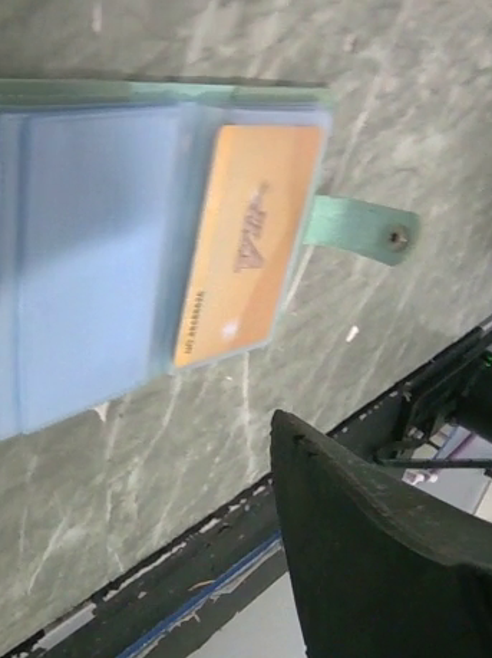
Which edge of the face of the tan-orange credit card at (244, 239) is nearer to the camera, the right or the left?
Left
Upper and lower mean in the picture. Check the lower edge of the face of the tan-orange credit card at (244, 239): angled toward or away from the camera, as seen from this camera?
Away
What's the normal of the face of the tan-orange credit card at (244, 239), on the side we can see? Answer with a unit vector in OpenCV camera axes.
x=0.73, y=0.44, z=-0.53
